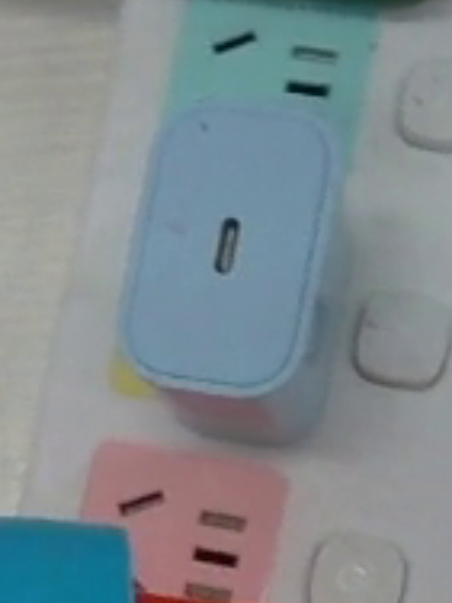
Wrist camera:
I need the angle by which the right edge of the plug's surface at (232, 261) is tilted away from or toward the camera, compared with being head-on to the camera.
toward by 3 degrees
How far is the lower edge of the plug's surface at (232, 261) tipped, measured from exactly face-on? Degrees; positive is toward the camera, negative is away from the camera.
16
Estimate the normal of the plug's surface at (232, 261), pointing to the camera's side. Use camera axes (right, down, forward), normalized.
(-0.06, -0.25, -0.97)
